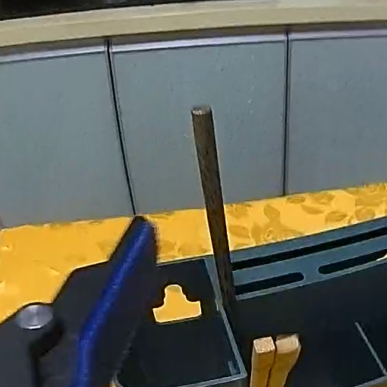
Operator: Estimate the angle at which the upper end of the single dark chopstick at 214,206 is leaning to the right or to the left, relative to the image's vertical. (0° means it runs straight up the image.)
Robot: to the left by 9 degrees
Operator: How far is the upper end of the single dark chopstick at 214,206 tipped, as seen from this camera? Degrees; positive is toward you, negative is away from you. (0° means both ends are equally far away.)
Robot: 36
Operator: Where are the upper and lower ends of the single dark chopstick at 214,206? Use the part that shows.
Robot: 200,106 and 230,306
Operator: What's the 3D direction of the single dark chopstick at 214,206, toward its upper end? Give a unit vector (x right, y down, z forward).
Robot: x=-0.14, y=-0.84, z=-0.53
